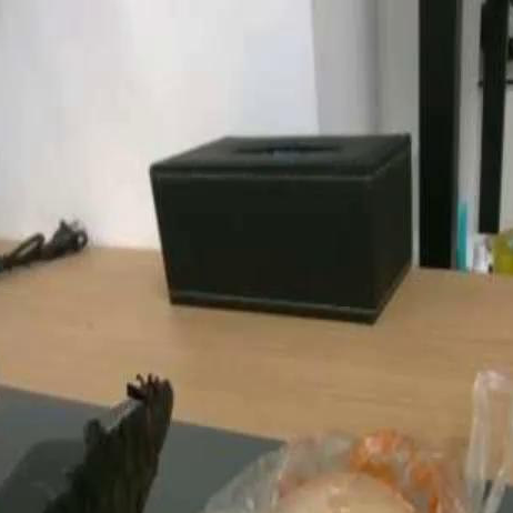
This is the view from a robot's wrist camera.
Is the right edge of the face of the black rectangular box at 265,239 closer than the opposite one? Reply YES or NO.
YES
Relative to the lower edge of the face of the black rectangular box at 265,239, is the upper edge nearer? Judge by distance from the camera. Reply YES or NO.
YES
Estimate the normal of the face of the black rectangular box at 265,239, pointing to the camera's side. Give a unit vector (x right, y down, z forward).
[-0.47, 0.32, -0.82]
